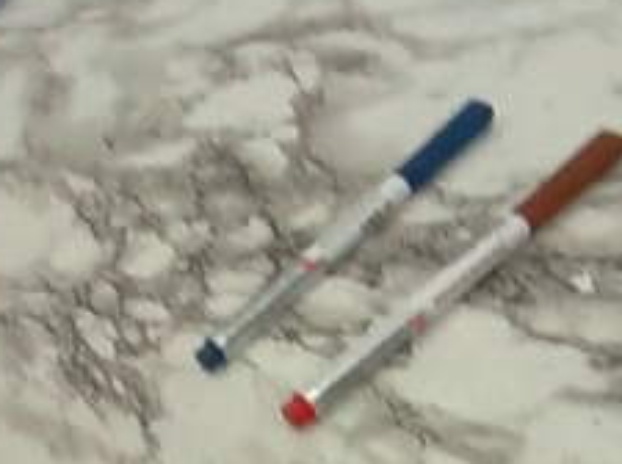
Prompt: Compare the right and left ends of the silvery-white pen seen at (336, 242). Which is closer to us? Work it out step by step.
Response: Ends: left (200, 365); right (489, 105)
Axis, right to left (right, down, forward): x=-0.69, y=0.63, z=-0.35
Result: Left

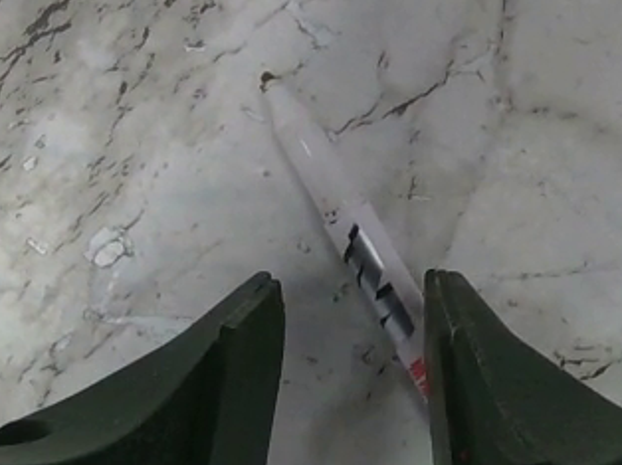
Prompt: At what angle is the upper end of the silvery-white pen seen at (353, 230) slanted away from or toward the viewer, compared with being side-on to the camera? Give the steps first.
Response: Ends: upper (267, 73); lower (440, 388)
Axis, lower to upper (right, down, forward): x=-0.48, y=-0.87, z=-0.09
Result: 7 degrees toward

